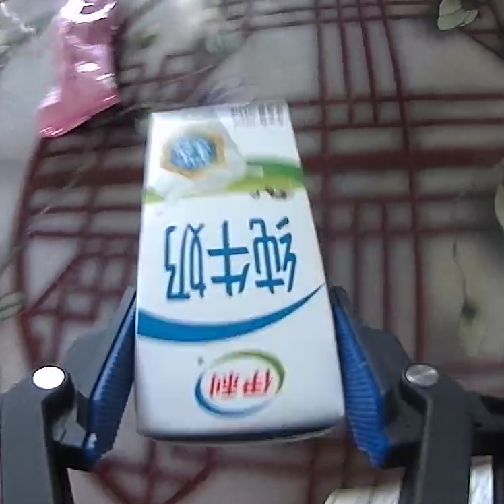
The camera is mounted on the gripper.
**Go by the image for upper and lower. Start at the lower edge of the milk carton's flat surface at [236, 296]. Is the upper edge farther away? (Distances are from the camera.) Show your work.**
Normal (right, down, forward): (-0.03, -0.48, -0.88)
Result: yes

